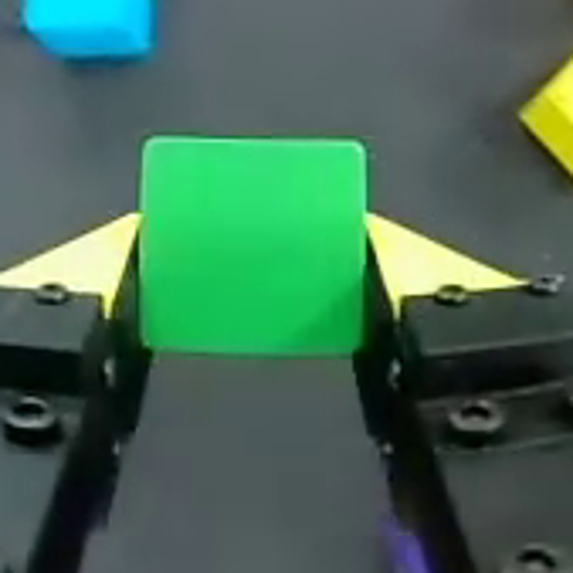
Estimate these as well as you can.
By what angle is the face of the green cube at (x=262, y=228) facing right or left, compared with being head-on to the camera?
0 degrees
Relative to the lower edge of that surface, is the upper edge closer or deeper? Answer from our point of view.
deeper
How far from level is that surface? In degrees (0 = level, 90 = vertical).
10 degrees
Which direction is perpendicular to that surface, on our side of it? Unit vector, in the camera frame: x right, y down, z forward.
x=0.03, y=-0.11, z=-0.99
